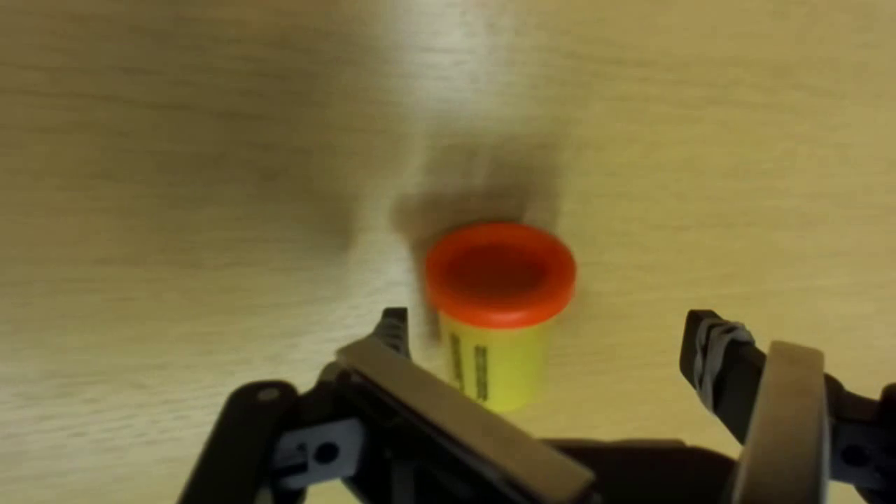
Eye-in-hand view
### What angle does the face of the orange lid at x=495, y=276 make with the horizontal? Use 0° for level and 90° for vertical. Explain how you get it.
Normal (right, down, forward): (-0.05, -0.80, -0.60)
Up: (0.28, 0.44, -0.85)
Result: 82 degrees

